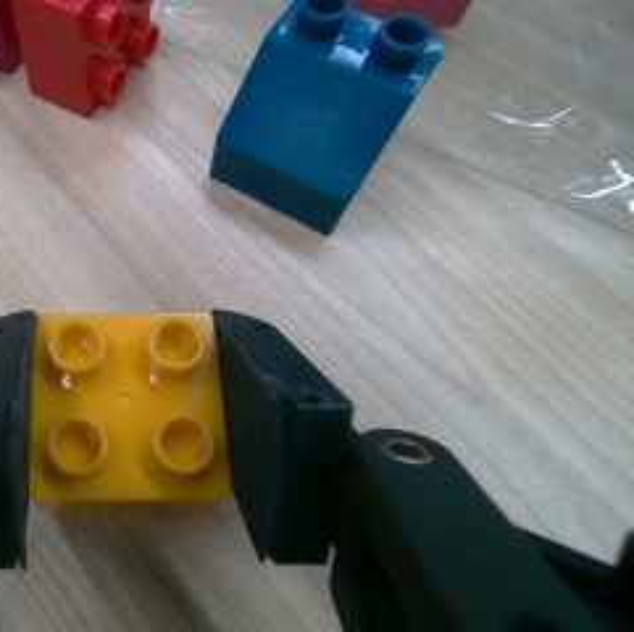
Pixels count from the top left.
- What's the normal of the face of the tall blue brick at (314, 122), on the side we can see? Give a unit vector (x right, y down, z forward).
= [-0.11, 0.30, -0.95]
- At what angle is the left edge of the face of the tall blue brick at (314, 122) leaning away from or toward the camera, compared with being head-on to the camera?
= Away from the camera by 6°.
